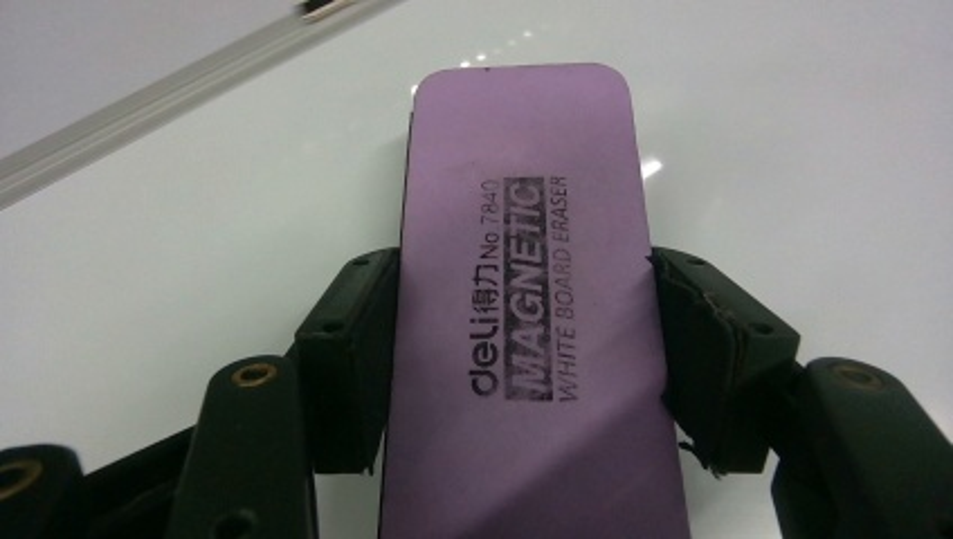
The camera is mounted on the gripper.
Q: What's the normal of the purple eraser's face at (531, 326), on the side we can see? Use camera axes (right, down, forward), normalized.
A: x=-0.04, y=-0.36, z=-0.93
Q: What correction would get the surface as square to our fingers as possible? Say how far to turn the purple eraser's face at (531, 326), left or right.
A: Turn it right by 3 deg
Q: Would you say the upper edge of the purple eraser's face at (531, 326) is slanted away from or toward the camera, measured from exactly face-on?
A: Away from the camera
